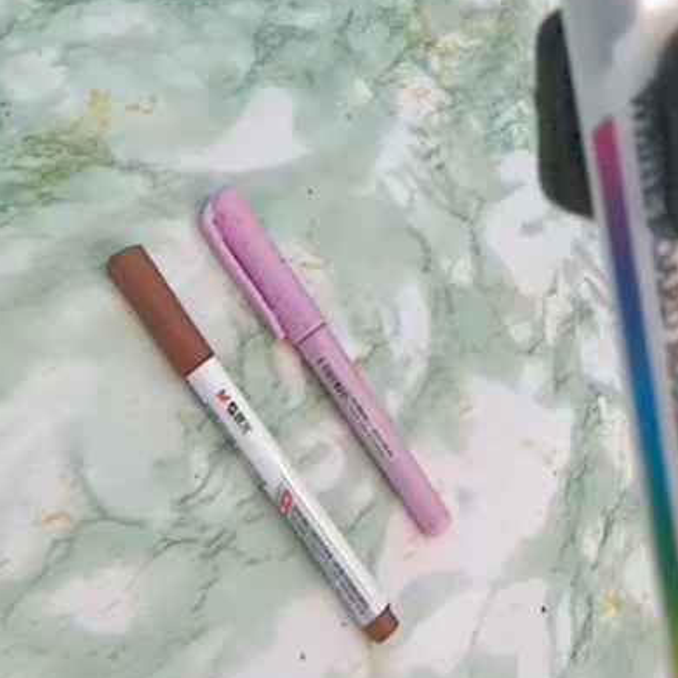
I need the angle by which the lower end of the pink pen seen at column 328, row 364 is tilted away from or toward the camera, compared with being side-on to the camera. Away from the camera by 4°.
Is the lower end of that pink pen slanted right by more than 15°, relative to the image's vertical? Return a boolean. True
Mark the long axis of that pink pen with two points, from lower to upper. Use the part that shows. column 444, row 530 and column 211, row 198
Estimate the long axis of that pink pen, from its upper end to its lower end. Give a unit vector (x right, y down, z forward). x=0.60, y=0.80, z=0.06
